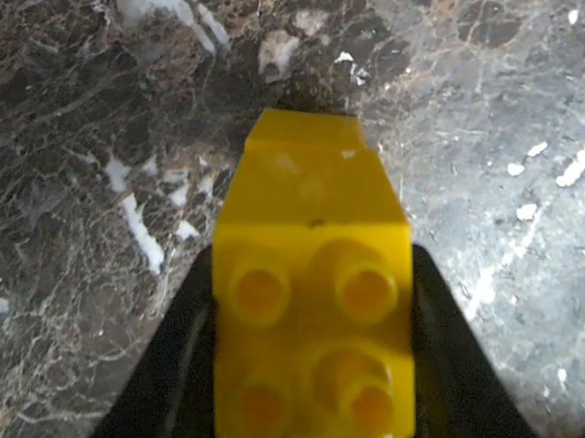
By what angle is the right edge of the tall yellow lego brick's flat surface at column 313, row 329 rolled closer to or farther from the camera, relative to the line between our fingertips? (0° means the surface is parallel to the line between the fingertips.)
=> 0 degrees
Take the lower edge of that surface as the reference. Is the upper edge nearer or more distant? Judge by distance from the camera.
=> nearer
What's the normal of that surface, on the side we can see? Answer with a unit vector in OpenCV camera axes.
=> (-0.02, 0.27, -0.96)
